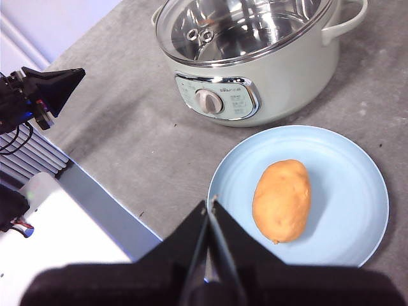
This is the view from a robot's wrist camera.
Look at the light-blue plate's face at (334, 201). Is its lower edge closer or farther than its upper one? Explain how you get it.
Normal (right, down, forward): (-0.34, -0.51, -0.79)
Result: closer
